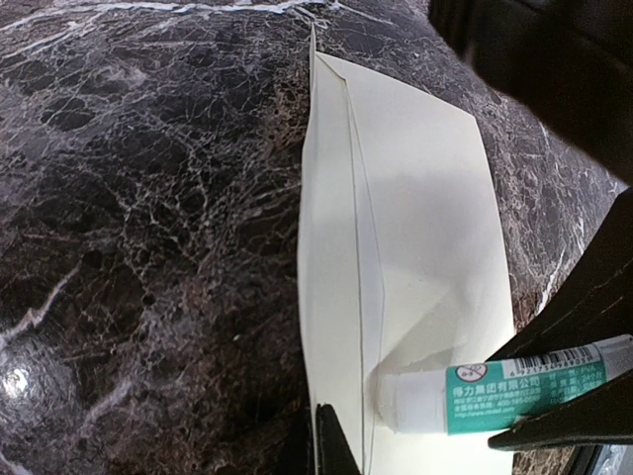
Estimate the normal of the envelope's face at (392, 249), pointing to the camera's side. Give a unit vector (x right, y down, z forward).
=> x=0.41, y=-0.30, z=-0.86
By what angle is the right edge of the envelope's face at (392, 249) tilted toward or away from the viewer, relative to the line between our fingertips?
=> 24° away from the viewer
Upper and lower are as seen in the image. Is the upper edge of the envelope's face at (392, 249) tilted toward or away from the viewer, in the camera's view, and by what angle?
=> 19° away from the viewer
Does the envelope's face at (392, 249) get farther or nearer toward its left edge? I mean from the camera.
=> nearer
